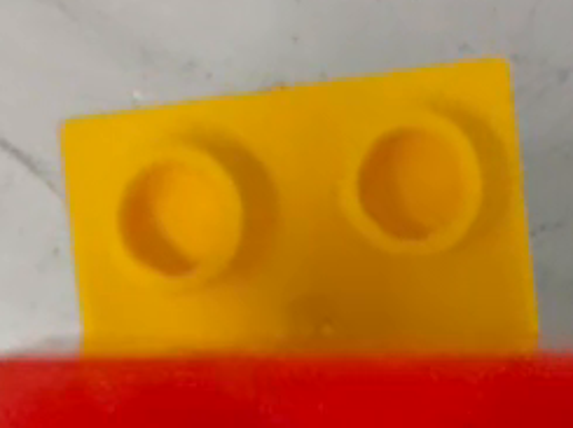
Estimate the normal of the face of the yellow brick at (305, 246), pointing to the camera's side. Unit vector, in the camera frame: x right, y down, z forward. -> x=-0.08, y=-0.13, z=-0.99
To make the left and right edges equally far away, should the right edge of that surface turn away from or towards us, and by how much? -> Turn it away from us by 4°.
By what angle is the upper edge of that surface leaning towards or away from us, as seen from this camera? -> Away from us by 6°.
